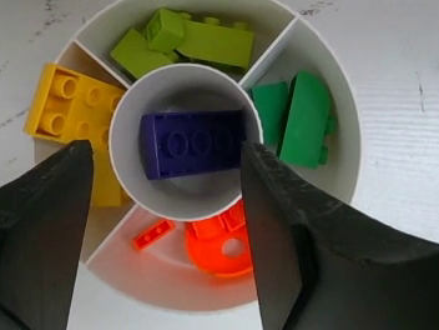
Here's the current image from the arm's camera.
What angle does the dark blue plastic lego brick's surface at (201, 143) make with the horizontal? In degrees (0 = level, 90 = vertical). 29°
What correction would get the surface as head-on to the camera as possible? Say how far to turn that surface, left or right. Turn it 24° left
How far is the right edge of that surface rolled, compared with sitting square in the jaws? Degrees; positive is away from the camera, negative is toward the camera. 22
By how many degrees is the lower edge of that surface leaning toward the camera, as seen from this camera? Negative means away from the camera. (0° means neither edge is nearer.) -3
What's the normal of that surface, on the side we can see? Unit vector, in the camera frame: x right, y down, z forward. [0.44, 0.08, -0.89]
